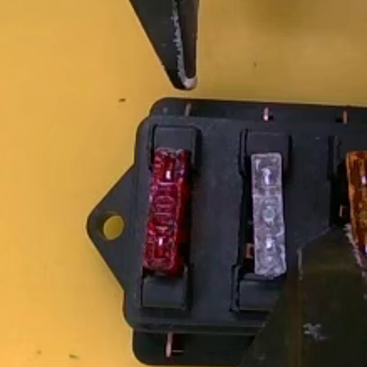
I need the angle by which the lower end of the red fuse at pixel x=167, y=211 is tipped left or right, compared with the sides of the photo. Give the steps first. Ends: lower x=163, y=275; upper x=171, y=148
Result: Left by 4°
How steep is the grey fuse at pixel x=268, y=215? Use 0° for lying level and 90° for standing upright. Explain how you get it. Ends: upper x=266, y=153; lower x=270, y=277
Axis, lower to upper (right, down, forward): [-0.02, -0.99, 0.13]
Up: [-0.10, -0.20, -0.97]
Result: 4°
